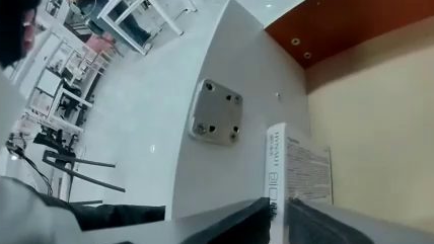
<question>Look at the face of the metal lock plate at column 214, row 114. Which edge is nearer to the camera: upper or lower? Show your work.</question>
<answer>Normal (right, down, forward): (0.50, -0.21, -0.84)
Result: lower</answer>
